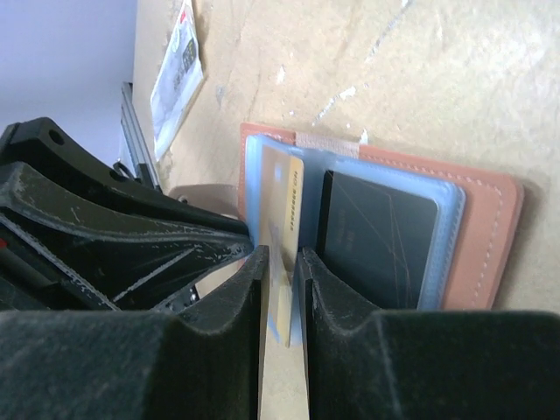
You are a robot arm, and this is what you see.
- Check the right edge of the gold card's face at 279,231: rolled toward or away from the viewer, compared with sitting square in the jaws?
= toward
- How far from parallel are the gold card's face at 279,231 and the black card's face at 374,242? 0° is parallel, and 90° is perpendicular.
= 9 degrees
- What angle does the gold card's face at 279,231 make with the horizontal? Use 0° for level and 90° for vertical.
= 10 degrees
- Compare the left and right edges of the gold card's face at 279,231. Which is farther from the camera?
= left
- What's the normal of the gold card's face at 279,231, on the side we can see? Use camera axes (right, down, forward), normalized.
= [-0.93, 0.05, -0.37]
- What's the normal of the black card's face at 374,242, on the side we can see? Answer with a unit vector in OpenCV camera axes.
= [-0.86, 0.06, -0.51]
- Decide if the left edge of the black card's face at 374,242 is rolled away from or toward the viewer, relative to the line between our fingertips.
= away
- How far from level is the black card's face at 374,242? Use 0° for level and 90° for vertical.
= 1 degree
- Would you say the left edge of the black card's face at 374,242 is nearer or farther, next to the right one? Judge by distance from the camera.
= farther
